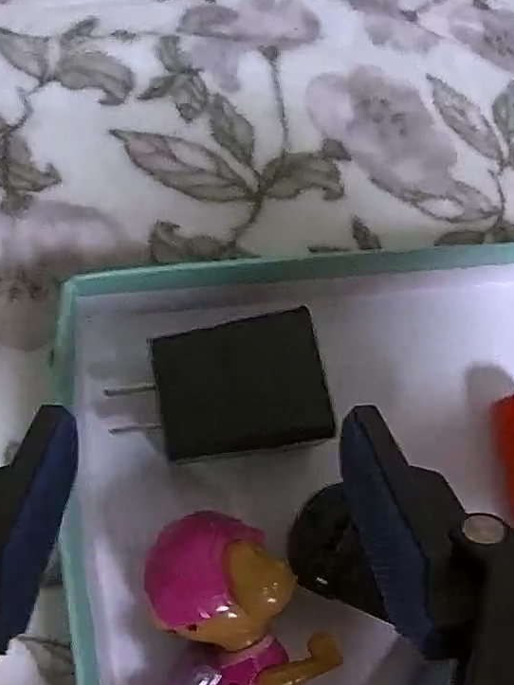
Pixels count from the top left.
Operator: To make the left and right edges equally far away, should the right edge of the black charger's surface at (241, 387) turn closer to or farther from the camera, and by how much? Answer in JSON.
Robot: {"turn": "closer", "degrees": 2}
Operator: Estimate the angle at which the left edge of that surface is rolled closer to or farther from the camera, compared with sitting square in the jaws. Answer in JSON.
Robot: {"direction": "farther", "degrees": 3}
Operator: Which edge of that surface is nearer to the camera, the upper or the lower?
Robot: Lower
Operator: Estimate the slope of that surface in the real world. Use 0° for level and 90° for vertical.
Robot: 8°
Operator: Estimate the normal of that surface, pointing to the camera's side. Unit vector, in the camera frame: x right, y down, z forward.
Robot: x=0.05, y=-0.27, z=-0.96
